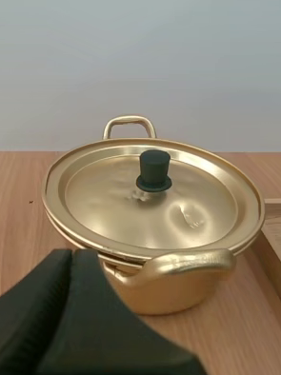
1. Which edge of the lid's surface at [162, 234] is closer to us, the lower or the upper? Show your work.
Normal (right, down, forward): x=0.09, y=-0.84, z=-0.54
Result: lower
